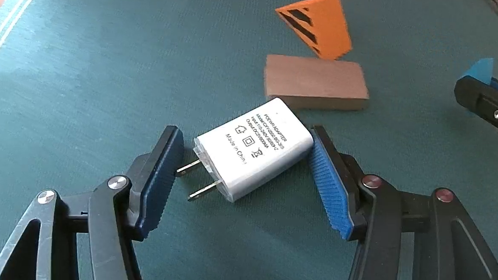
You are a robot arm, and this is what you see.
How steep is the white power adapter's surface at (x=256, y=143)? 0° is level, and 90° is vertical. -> 2°.
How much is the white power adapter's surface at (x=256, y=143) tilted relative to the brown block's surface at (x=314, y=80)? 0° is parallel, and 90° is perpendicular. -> 3°.
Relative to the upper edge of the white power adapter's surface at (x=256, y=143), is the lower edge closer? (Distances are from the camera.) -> Yes.
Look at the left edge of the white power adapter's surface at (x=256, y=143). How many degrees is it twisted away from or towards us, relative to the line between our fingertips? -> 3° towards us.
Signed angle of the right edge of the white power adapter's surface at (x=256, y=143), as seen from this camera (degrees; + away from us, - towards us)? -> 6
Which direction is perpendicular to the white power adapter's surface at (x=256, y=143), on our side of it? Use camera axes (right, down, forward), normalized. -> x=0.08, y=-0.40, z=-0.91
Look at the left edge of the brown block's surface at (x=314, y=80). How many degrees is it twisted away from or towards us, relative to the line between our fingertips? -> 5° towards us.
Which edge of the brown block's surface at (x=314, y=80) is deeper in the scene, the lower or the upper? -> The upper edge.
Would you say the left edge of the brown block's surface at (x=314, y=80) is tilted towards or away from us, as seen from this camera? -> Towards us.
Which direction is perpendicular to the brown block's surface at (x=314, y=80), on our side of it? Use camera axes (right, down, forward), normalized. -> x=0.11, y=-0.36, z=-0.93
